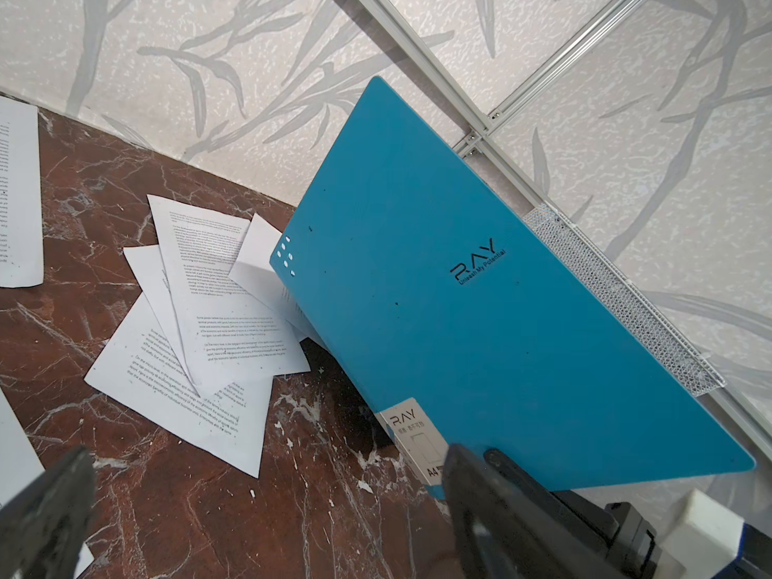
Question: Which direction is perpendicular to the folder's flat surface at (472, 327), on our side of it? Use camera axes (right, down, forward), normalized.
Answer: x=-0.58, y=0.29, z=-0.76

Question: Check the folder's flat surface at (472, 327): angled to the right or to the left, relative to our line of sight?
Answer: left

